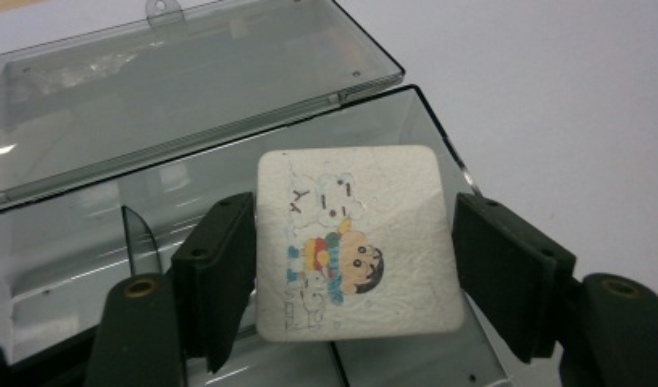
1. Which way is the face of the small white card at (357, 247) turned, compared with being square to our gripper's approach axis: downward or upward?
up
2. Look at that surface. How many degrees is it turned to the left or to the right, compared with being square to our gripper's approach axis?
0°
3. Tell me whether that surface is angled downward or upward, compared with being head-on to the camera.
up
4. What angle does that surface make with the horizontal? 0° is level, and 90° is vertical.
8°
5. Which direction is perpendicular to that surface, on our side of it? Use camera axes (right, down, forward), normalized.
x=0.01, y=-0.29, z=-0.96
